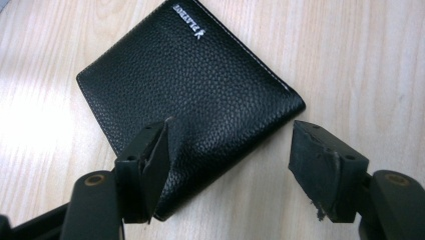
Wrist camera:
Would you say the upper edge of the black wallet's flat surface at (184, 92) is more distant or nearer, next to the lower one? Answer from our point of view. More distant.
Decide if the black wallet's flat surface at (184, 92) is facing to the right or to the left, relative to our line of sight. To the left.
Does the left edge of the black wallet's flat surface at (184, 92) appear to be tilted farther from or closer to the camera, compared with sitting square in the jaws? Farther from the camera.
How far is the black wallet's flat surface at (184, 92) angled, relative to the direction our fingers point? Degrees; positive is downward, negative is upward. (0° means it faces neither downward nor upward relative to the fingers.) -26
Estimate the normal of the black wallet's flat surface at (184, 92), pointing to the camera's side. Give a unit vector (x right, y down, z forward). [-0.25, -0.15, -0.96]
